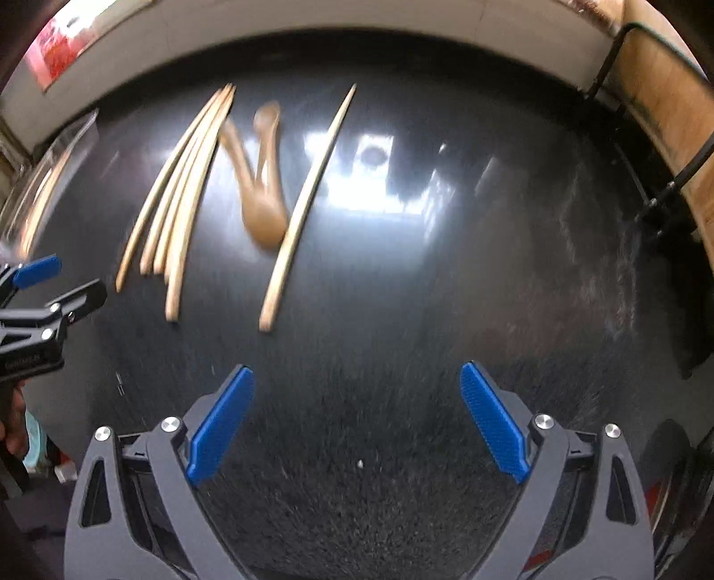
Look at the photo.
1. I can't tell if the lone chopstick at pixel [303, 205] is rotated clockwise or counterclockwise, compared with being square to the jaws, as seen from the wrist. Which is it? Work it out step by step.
Ends: upper [356, 84]; lower [263, 332]
Axis, lower to upper (right, down, forward): (0.18, -0.91, 0.37)
Fingers: (0.00, -0.25, 0.97)
Result: clockwise
